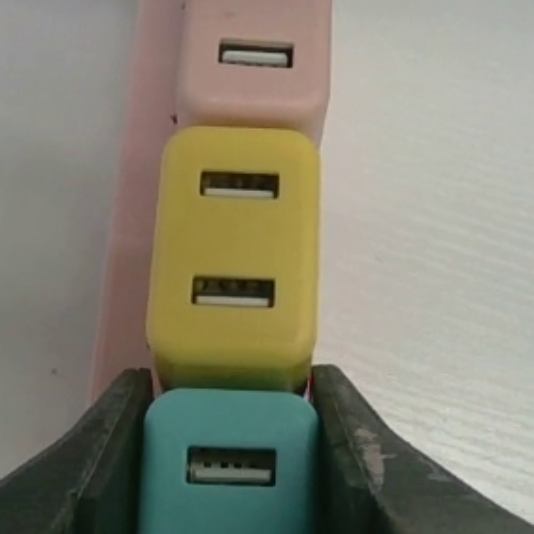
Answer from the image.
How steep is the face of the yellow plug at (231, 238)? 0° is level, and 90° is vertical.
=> 3°.
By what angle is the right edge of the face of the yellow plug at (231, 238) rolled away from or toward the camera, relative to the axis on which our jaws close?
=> 1° toward.
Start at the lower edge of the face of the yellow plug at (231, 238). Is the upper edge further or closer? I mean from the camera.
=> Further.
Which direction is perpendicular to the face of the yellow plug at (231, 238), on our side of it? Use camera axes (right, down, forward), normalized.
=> x=0.02, y=-0.36, z=-0.93
